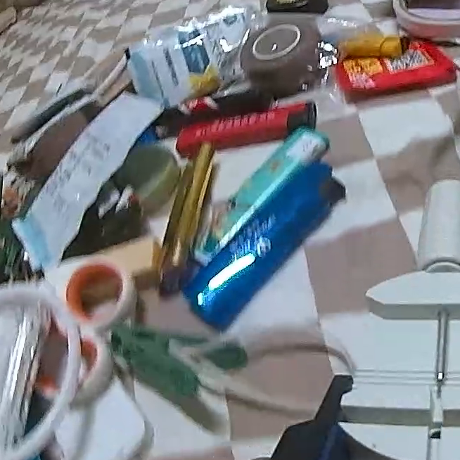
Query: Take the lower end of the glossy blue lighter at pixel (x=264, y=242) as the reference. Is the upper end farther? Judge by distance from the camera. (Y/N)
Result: Y
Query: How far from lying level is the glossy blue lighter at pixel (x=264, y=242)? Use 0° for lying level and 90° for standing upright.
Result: 1°.
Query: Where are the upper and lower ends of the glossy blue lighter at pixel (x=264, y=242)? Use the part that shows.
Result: (x=332, y=170) and (x=200, y=318)
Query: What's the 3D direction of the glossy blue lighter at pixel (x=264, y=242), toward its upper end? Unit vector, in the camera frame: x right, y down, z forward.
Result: (0.67, -0.69, 0.27)
